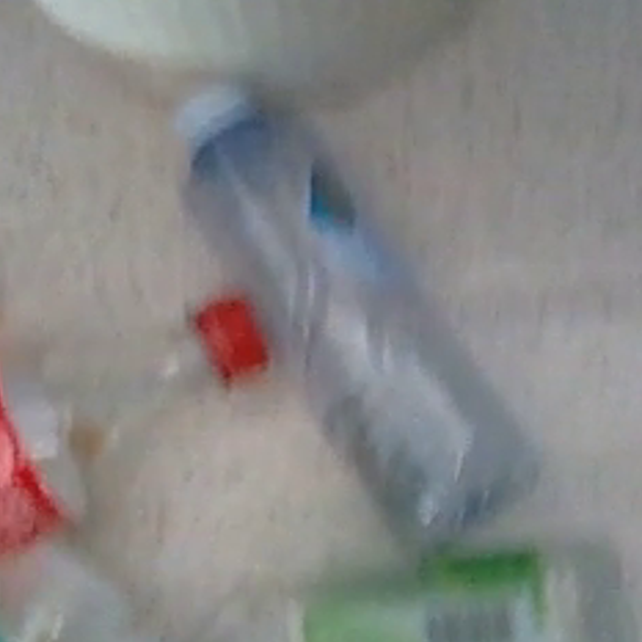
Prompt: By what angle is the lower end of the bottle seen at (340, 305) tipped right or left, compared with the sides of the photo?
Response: right by 34°

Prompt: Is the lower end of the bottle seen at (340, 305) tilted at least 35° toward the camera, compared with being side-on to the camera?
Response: no

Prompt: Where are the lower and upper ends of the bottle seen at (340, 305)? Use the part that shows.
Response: (484, 521) and (200, 94)

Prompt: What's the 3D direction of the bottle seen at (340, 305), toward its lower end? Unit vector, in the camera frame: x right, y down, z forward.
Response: [0.51, 0.78, -0.35]

